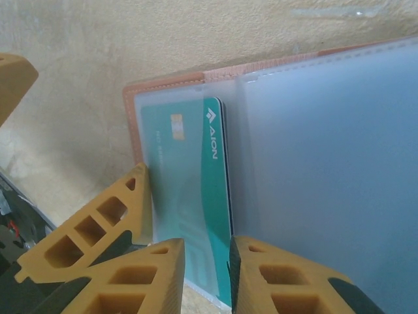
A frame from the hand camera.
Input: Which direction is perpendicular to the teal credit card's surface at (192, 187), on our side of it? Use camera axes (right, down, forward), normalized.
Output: x=-0.68, y=0.15, z=-0.72
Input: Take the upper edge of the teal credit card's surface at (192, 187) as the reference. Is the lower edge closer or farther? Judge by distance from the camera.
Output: Farther.
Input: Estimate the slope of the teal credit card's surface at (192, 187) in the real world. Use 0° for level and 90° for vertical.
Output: 9 degrees.
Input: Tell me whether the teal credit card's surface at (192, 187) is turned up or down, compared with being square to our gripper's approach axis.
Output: Up.
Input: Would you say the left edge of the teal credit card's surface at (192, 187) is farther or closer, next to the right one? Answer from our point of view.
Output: Farther.
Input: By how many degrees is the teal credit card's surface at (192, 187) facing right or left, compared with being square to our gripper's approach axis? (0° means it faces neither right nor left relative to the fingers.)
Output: Left by 43 degrees.
